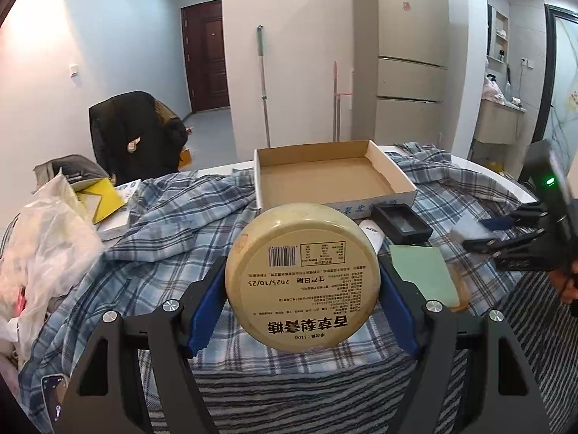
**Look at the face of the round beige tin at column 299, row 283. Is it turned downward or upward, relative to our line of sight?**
downward

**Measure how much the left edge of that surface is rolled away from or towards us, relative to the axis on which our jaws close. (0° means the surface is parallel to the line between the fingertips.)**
4° towards us

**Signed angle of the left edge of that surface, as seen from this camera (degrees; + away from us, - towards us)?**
-4

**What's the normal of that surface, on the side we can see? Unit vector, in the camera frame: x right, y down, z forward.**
x=0.03, y=0.07, z=-1.00

